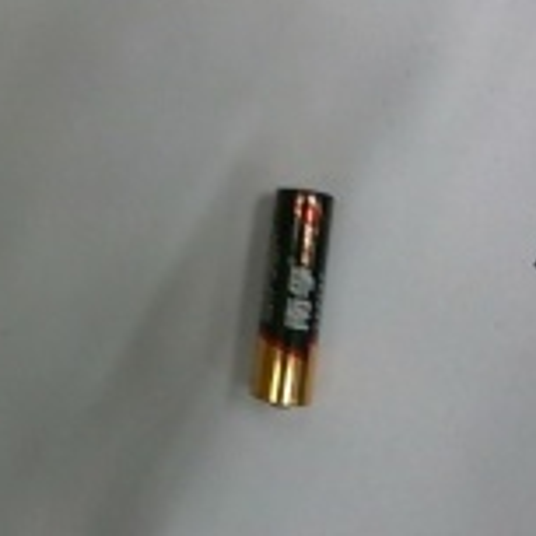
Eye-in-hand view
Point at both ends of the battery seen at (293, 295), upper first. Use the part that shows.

(305, 189) and (280, 406)

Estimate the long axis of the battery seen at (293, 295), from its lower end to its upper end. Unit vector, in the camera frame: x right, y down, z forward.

[0.13, -0.99, -0.06]

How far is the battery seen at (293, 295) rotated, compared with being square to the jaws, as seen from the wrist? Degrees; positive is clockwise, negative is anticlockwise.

8

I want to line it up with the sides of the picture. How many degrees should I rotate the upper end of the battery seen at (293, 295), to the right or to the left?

Turn it 7° left

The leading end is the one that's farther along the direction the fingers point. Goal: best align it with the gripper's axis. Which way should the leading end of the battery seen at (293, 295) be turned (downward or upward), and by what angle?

Turn it 66° down

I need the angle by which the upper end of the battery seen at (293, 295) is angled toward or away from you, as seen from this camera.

5° toward

